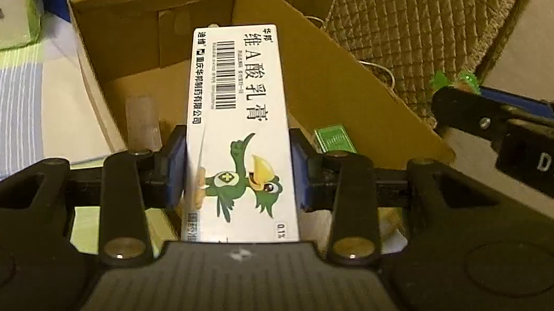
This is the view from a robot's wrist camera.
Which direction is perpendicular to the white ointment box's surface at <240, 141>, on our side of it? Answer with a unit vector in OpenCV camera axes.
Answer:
[0.02, -0.46, -0.89]
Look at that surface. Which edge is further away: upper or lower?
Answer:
upper
